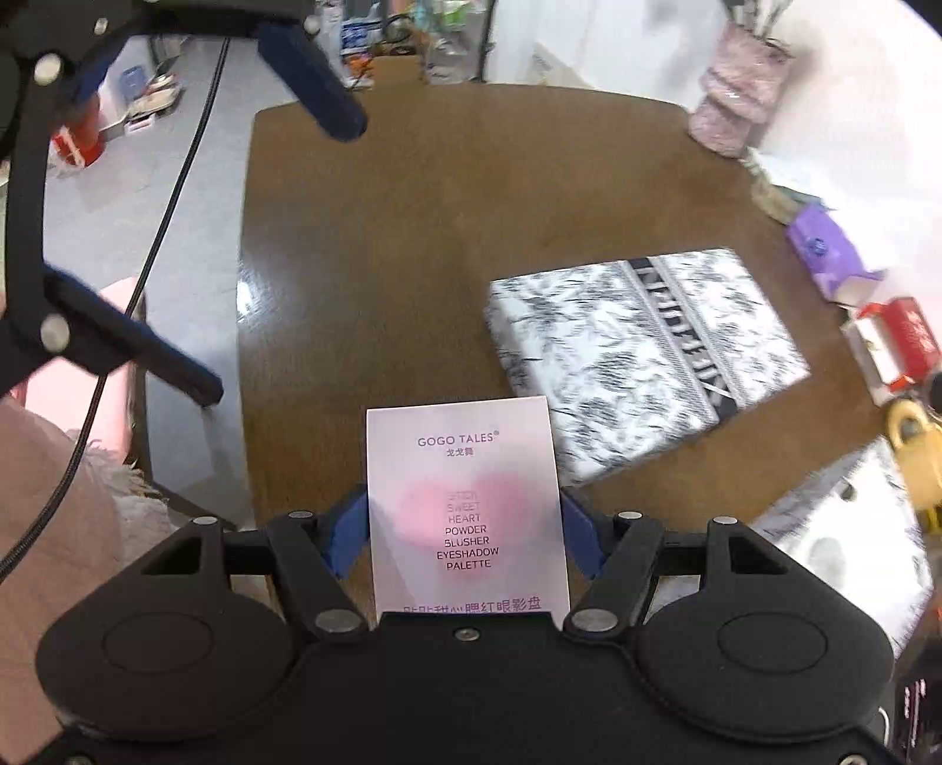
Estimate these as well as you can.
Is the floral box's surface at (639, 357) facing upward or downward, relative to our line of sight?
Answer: upward
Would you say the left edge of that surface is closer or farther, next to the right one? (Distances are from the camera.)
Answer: closer
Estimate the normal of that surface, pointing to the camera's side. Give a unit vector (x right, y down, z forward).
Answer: (0.11, -0.47, -0.88)
